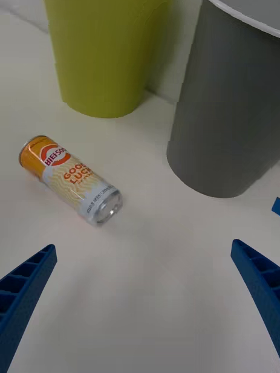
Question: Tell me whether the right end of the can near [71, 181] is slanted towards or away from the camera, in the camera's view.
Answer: Towards.

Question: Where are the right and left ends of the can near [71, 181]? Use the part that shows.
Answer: [112, 216] and [27, 142]

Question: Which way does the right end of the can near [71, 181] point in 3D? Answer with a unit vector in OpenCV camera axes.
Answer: (0.76, 0.60, -0.23)

